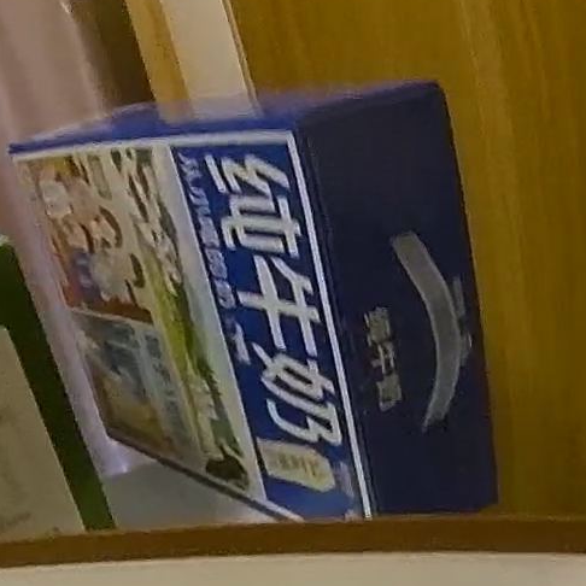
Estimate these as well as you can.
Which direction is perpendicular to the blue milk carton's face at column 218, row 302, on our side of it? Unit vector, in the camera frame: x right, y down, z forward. [-0.74, 0.35, -0.57]
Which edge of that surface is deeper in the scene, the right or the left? left
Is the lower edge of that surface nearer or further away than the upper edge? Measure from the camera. further away
